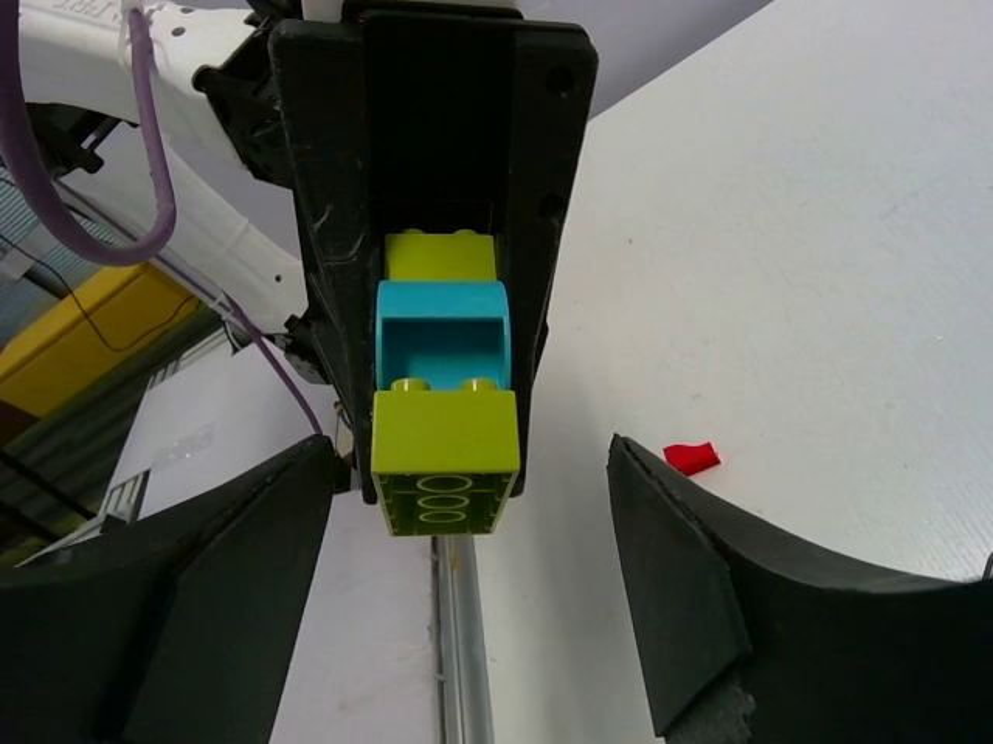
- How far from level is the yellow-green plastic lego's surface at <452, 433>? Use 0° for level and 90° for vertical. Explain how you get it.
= Normal (right, down, forward): (0.10, -0.41, -0.91)
Up: (-0.53, -0.55, -0.64)
Result: 41 degrees
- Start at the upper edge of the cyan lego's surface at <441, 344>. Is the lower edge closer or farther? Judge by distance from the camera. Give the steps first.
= Normal (right, down, forward): (0.13, -0.19, -0.97)
Result: closer
